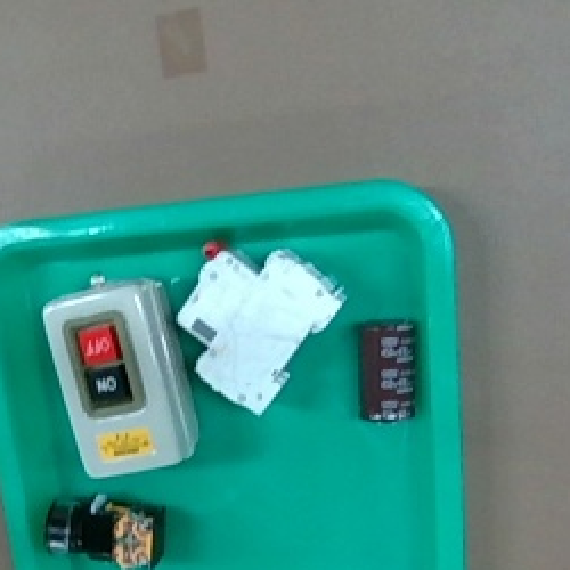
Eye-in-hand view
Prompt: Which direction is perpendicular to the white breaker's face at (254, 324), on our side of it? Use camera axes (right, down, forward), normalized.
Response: x=-0.14, y=0.07, z=-0.99

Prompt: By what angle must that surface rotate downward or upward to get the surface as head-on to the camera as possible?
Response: turn it up by 7 deg

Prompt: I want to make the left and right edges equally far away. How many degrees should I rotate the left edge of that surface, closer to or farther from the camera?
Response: turn it closer to the camera by 10 deg

